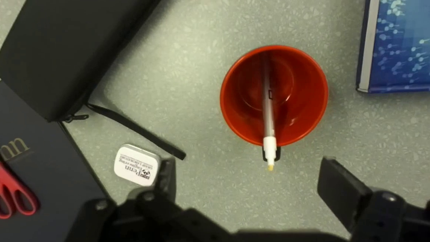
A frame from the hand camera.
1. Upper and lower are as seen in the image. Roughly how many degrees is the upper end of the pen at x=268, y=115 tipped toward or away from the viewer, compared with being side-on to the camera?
Away by 31°
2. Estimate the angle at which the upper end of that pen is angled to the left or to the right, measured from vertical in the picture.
Left by 3°
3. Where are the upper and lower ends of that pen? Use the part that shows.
x=265, y=59 and x=271, y=170
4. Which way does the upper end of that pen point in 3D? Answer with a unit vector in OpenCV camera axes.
[0.04, -0.88, 0.48]
